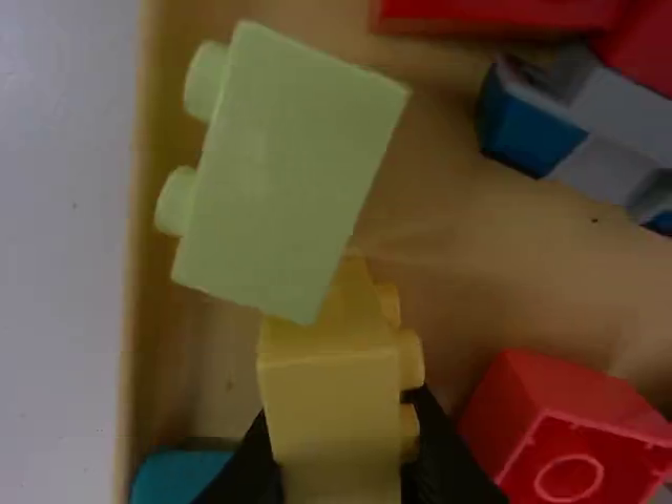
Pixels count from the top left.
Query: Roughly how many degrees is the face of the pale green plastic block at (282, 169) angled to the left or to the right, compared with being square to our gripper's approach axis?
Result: 0°.
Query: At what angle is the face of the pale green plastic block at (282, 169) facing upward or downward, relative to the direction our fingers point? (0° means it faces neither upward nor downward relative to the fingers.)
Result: Up by 5°.
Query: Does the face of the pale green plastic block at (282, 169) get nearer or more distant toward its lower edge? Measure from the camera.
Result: More distant.
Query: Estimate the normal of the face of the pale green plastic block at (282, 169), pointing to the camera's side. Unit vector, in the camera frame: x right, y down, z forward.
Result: (-0.02, 0.36, -0.93)
